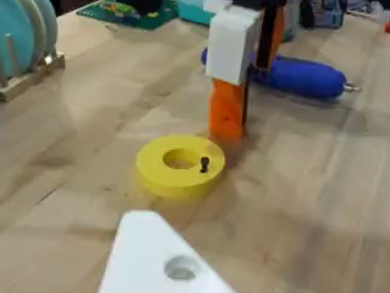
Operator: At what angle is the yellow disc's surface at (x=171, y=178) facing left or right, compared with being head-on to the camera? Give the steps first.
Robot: Normal (right, down, forward): [0.00, -0.82, -0.57]
Result: 3° left
